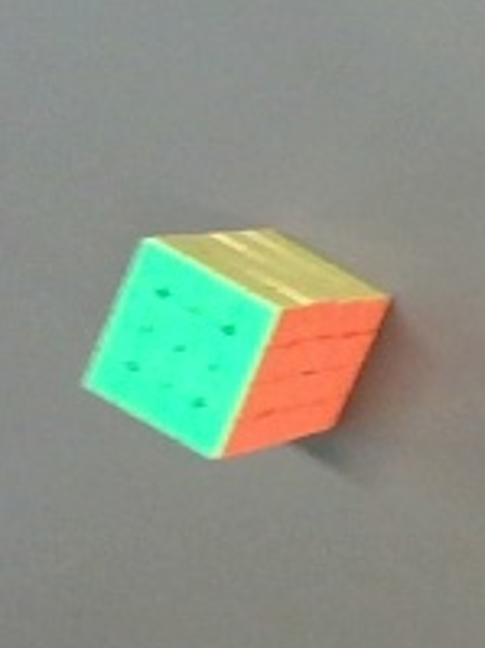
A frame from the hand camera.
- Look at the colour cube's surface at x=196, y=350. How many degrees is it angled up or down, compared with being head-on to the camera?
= 9° down
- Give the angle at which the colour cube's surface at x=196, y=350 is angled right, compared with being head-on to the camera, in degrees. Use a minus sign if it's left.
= -42
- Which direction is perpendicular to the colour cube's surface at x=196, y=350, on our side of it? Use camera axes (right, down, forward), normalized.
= [-0.64, 0.10, -0.76]
